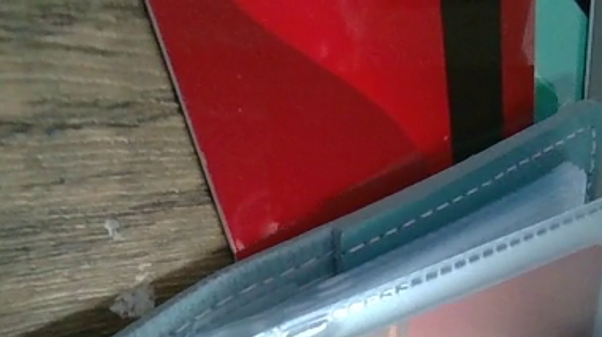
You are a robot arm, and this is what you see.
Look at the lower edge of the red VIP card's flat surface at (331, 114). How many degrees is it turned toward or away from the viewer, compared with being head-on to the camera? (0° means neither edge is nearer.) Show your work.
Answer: Normal (right, down, forward): x=0.65, y=0.14, z=-0.75
Result: Away by 7 deg
